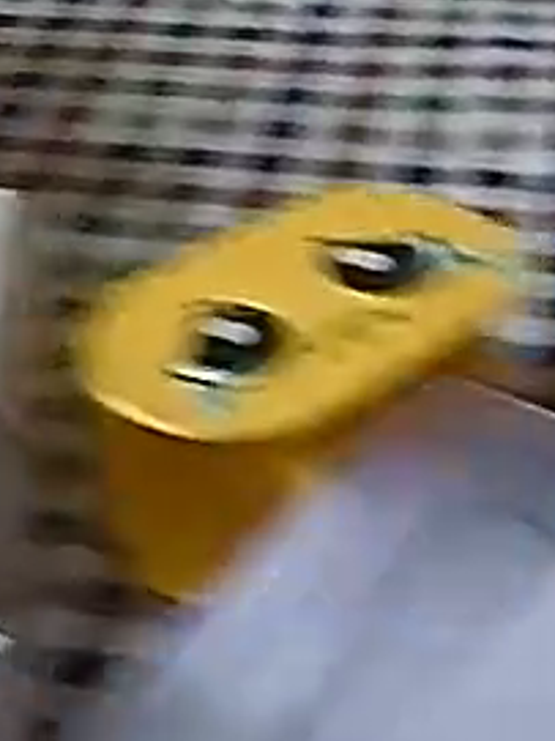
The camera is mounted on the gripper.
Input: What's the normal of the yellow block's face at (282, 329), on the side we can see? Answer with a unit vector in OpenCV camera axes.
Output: (-0.04, -0.77, -0.64)
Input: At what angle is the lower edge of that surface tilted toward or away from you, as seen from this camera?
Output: 52° toward.
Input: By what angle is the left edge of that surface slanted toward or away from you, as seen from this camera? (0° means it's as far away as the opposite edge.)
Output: 3° away.
